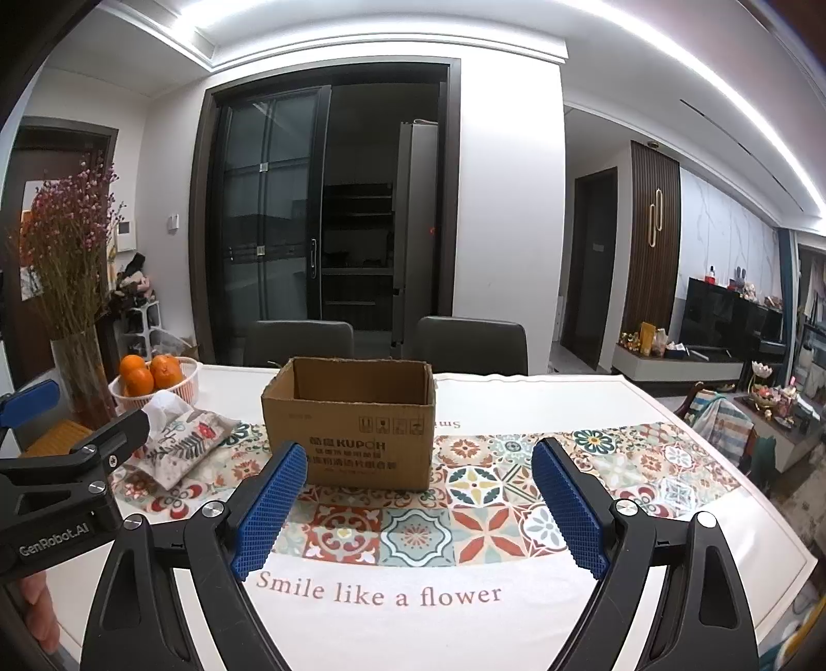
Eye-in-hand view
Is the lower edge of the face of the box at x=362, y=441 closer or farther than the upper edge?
Farther
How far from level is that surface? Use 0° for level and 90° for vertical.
88 degrees
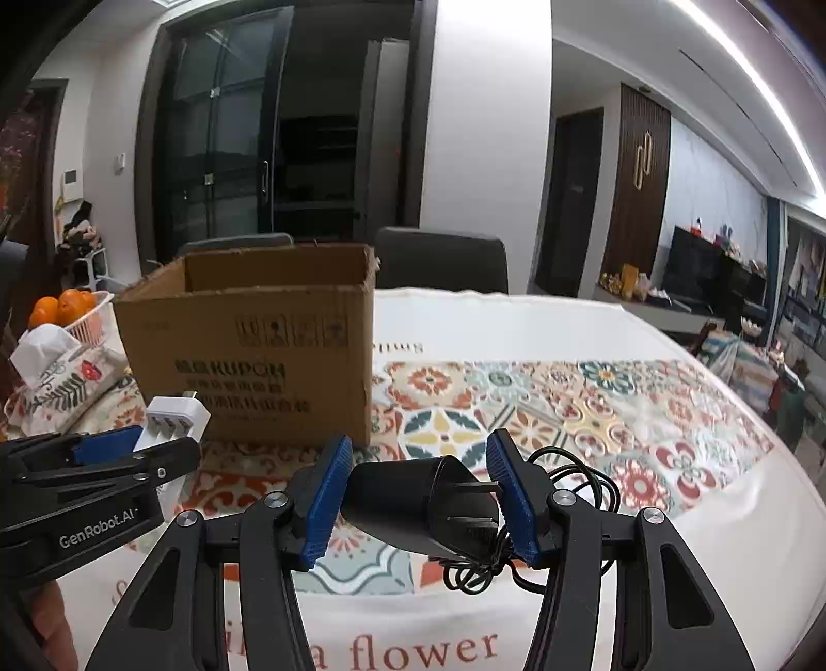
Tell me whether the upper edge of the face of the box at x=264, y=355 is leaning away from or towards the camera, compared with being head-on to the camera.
Towards
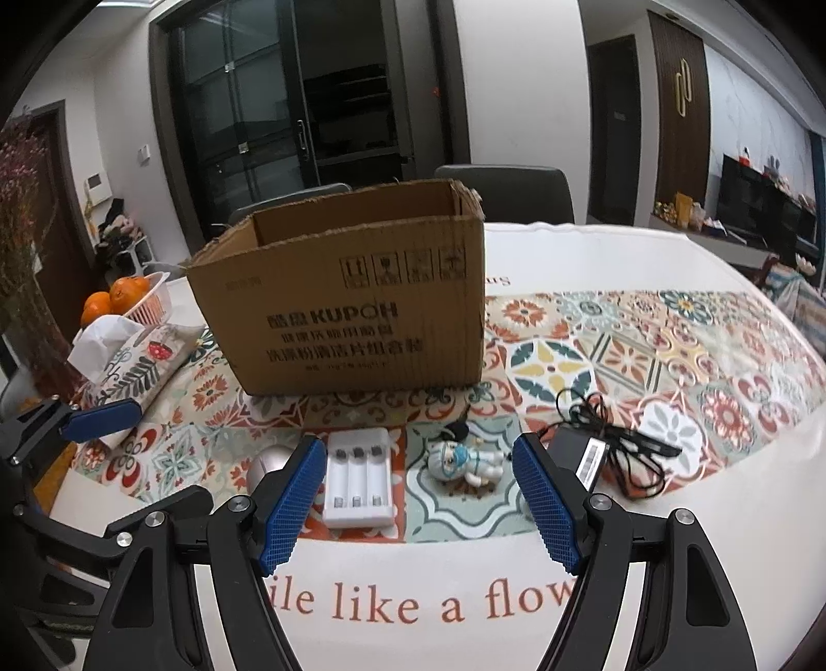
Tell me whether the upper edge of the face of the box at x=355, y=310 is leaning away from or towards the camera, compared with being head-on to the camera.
Towards
